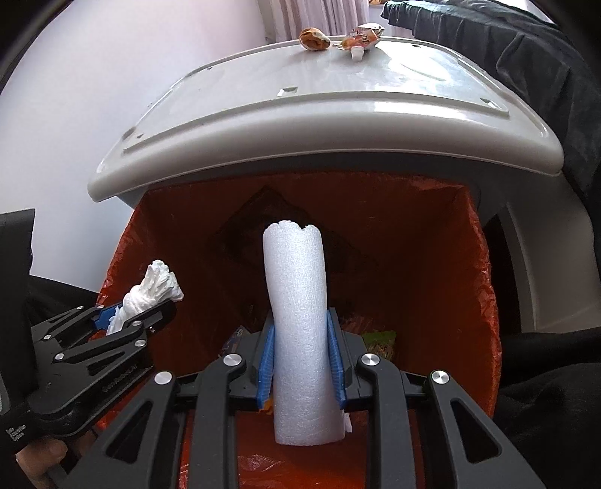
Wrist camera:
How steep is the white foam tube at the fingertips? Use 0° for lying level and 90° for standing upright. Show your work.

Ends: lower (315, 445); upper (290, 219)
Axis, upper to lower (right, down, forward): [0.10, 0.86, -0.49]
Up: [-0.18, -0.50, -0.85]
Result: 2 deg

